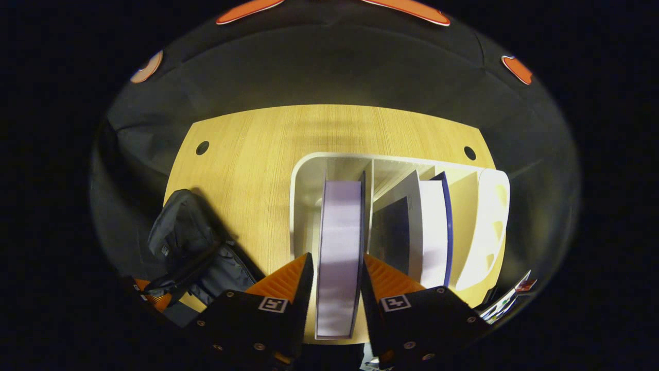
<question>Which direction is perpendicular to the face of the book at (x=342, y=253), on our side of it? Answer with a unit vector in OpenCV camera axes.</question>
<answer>(-0.01, -0.34, -0.94)</answer>
